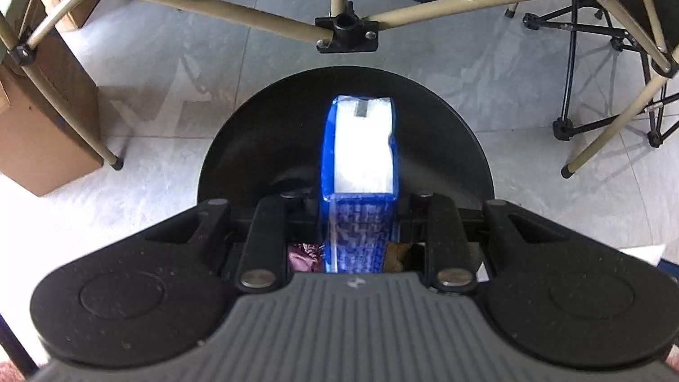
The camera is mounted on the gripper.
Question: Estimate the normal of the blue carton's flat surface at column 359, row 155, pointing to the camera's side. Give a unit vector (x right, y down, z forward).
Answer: [0.00, -0.50, -0.87]

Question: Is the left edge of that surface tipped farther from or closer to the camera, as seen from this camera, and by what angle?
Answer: 3 deg closer

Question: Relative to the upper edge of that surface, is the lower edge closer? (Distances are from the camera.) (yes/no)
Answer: yes

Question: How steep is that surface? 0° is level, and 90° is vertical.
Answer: 11 deg

